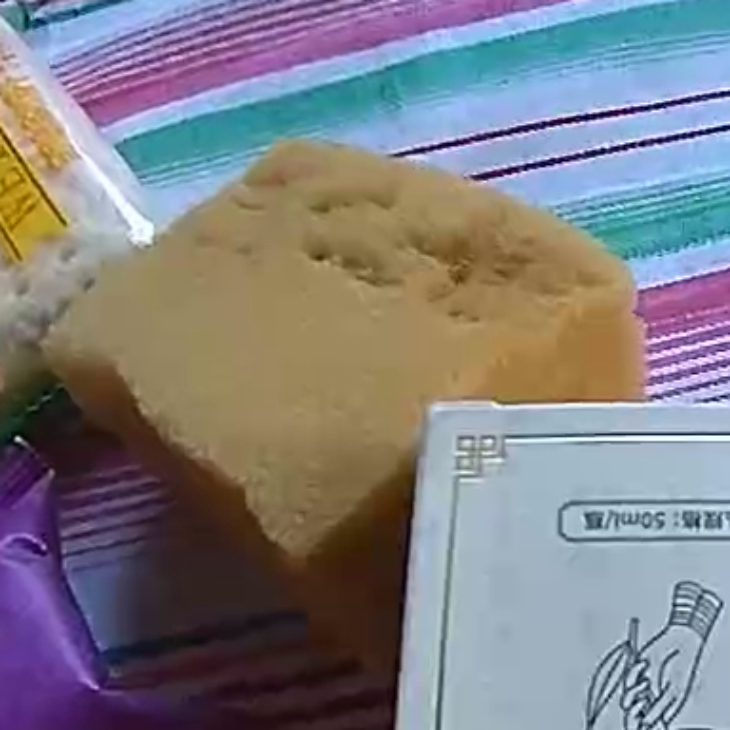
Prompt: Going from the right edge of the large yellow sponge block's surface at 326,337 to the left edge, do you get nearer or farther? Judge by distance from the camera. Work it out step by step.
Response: Normal (right, down, forward): x=-0.27, y=-0.57, z=-0.78
Result: Farther.

